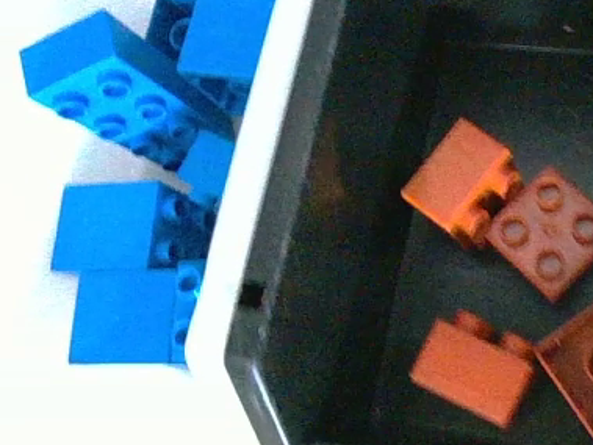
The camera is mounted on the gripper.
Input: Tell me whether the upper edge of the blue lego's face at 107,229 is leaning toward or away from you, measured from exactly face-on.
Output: away from me
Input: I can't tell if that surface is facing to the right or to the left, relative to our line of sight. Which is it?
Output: to the left
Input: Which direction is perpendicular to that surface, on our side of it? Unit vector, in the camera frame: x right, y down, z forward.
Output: (-0.45, -0.27, -0.85)
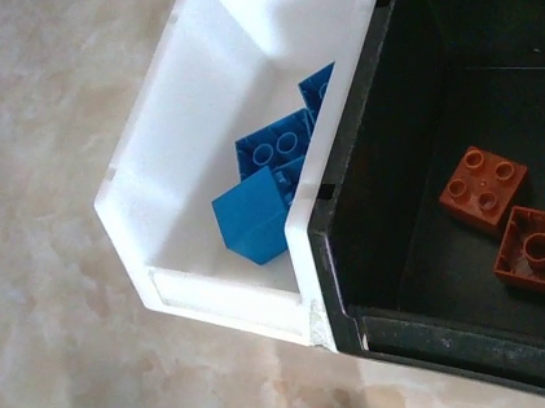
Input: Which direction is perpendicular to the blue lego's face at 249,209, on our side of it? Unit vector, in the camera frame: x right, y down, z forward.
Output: (-0.55, -0.39, -0.74)
